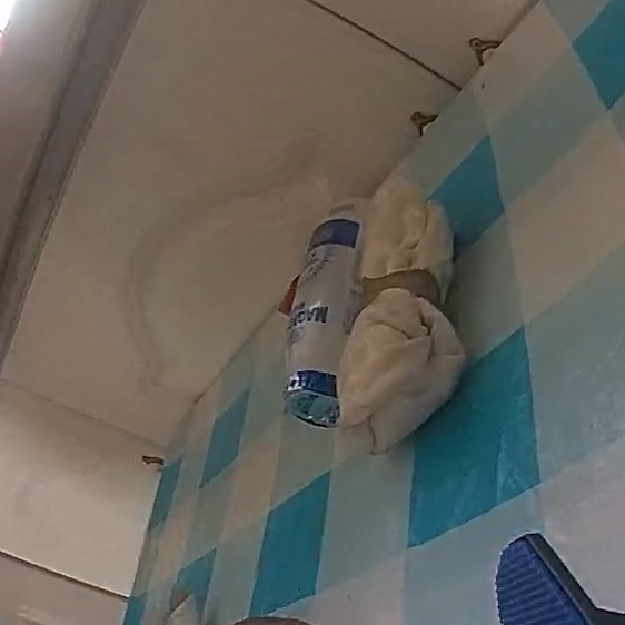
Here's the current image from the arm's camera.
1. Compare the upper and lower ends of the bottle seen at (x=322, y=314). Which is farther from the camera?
The upper end
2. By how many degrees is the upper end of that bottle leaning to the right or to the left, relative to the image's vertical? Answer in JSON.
{"direction": "right", "degrees": 10}
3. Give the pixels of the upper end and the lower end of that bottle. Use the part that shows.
(x=340, y=204) and (x=302, y=425)
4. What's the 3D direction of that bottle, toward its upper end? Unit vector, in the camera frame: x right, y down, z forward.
x=0.16, y=-0.89, z=0.42
